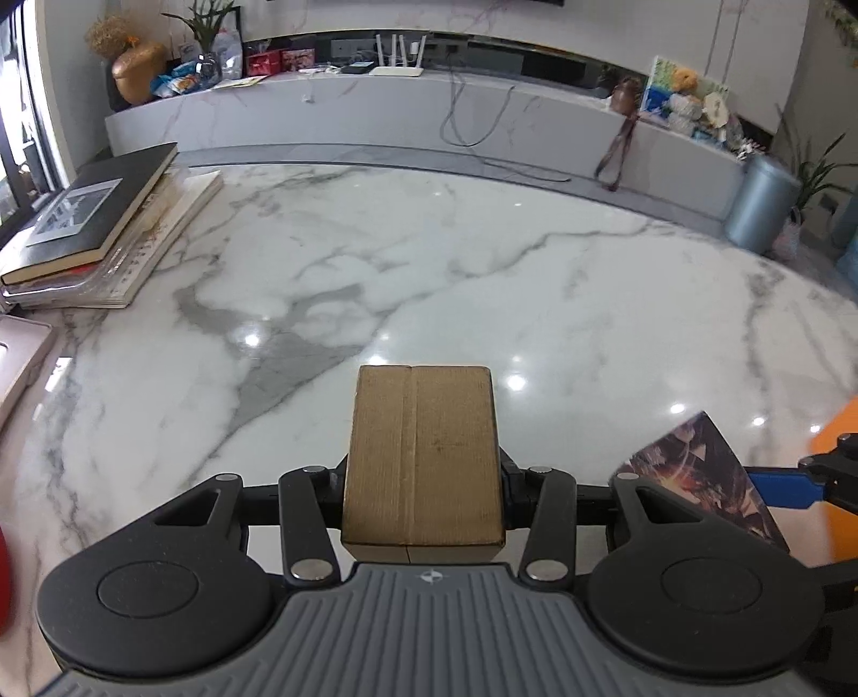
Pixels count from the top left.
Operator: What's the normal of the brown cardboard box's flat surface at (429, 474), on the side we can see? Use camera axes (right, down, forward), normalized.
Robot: [-0.01, -0.62, -0.78]
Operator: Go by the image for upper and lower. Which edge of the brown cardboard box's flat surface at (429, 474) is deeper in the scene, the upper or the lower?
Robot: upper
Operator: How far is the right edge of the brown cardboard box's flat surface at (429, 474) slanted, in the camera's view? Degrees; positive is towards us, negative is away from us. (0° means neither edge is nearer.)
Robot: 0
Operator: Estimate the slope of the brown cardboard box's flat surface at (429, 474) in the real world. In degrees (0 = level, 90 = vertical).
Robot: 4°
